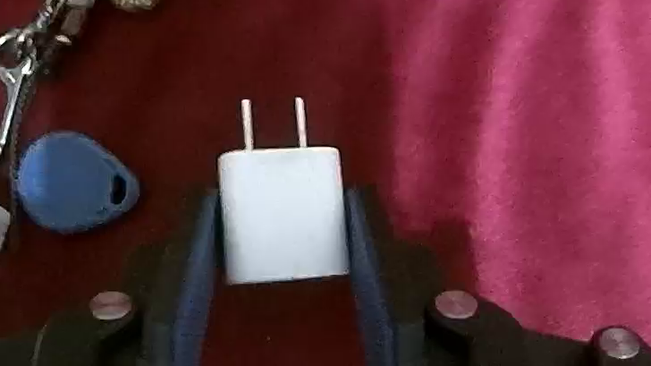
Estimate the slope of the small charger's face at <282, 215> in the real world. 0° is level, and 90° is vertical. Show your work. Normal (right, down, forward): [0.15, -0.14, -0.98]
Up: [0.15, -0.11, -0.98]
Result: 2°.
